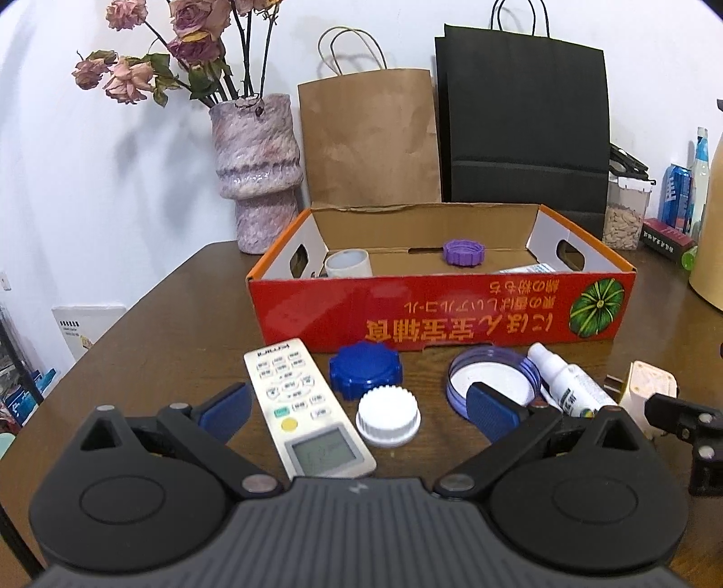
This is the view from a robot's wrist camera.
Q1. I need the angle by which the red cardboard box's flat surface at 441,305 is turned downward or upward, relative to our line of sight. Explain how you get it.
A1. Normal (right, down, forward): (-0.06, 0.51, -0.86)
Result: Down by 33°.

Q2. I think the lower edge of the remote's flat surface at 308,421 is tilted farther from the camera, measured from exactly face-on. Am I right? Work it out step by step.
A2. Normal (right, down, forward): (-0.02, -0.83, -0.55)
Result: No.

